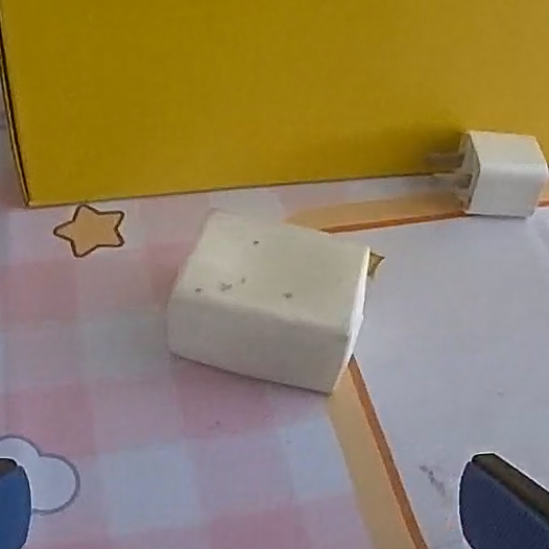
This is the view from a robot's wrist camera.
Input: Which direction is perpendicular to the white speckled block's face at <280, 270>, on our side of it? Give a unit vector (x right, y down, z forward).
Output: x=0.10, y=-0.69, z=-0.72
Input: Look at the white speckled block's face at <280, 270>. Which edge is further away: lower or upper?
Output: Upper
